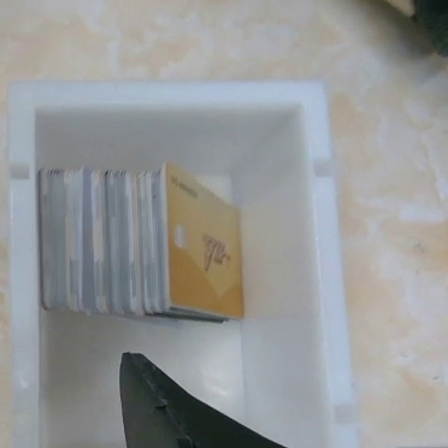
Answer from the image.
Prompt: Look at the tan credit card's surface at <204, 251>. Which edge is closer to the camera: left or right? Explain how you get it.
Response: Normal (right, down, forward): [0.94, -0.14, -0.31]
Result: left

